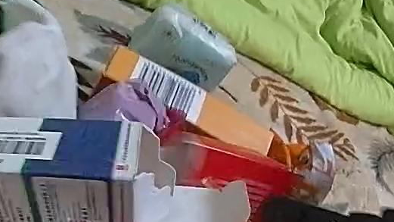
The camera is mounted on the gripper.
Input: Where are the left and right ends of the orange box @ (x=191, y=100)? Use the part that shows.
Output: (x=112, y=52) and (x=267, y=152)
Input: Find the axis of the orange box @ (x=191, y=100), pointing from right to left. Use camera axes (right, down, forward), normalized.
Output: [-0.83, -0.52, -0.19]
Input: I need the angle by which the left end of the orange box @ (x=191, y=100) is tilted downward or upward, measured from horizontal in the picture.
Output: 33 deg upward
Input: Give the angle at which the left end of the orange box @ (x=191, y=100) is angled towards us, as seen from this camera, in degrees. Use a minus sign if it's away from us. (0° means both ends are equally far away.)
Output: 10
